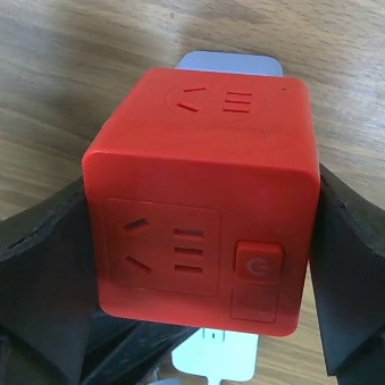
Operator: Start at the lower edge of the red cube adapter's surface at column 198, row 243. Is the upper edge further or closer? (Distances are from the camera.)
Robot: closer
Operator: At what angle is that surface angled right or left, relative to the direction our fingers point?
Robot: left by 8°
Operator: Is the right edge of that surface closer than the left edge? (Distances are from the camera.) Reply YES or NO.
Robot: YES
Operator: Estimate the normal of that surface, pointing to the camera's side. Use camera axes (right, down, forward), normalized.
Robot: x=-0.18, y=0.57, z=-0.80
